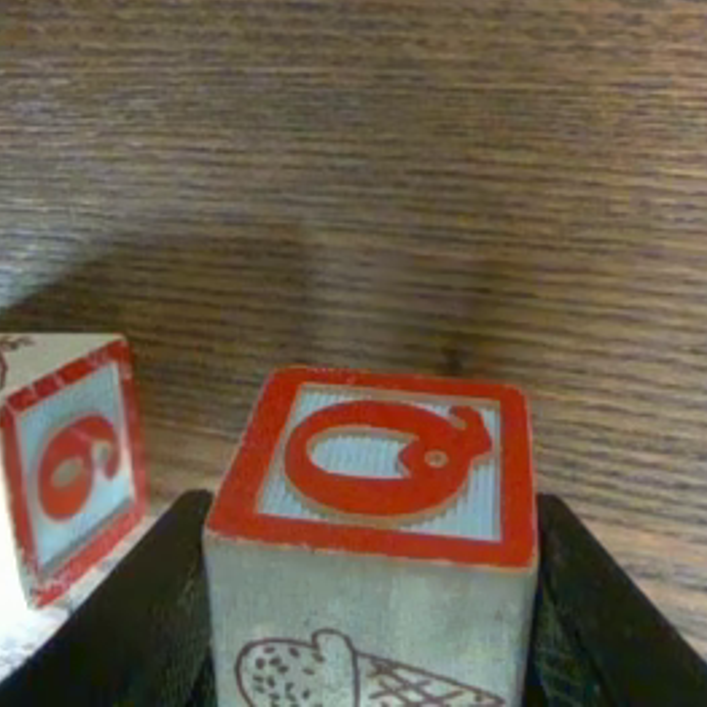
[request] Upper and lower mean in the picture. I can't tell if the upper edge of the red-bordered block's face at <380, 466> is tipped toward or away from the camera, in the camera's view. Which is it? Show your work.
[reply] Normal (right, down, forward): x=0.01, y=-0.85, z=-0.52
Result: away
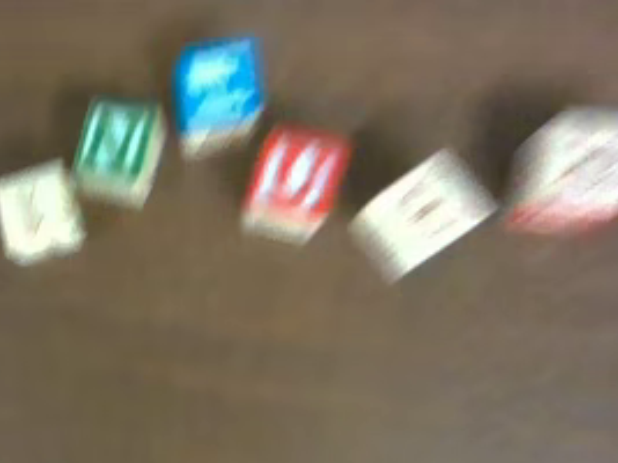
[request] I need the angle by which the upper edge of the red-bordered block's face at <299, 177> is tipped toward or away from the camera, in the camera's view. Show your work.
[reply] Normal (right, down, forward): x=0.10, y=-0.25, z=-0.96
Result: away by 18°
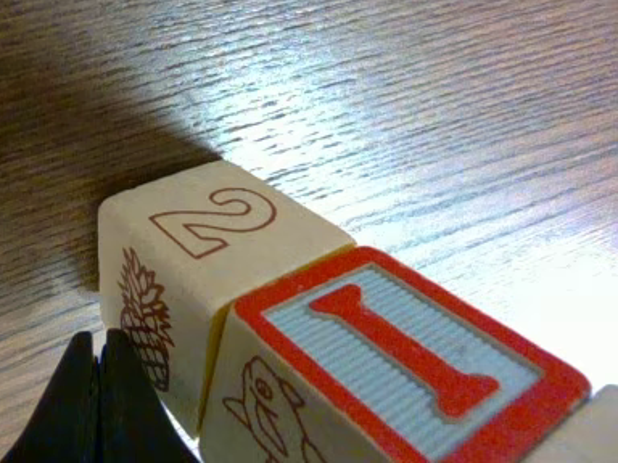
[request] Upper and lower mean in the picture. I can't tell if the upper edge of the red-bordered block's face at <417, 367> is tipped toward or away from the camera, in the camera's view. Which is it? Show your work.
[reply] Normal (right, down, forward): x=0.23, y=-0.76, z=-0.61
Result: away
